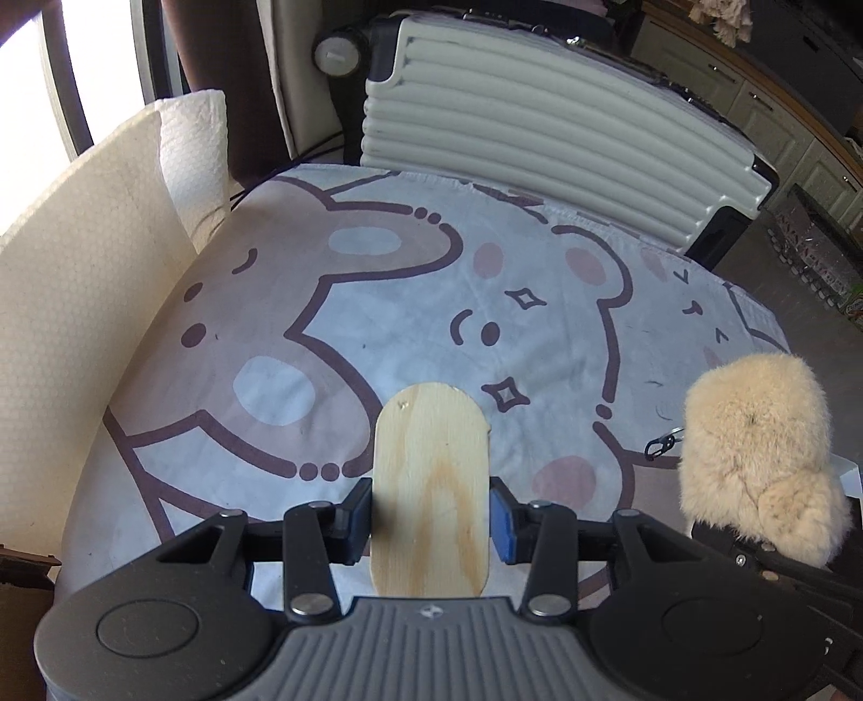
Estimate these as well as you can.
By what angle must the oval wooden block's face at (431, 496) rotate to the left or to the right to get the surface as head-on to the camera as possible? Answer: Turn it 1 degree right.
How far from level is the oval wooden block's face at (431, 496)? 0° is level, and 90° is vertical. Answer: 12 degrees.
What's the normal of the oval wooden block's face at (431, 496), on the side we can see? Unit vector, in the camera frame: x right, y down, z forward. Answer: [-0.02, -0.42, -0.91]
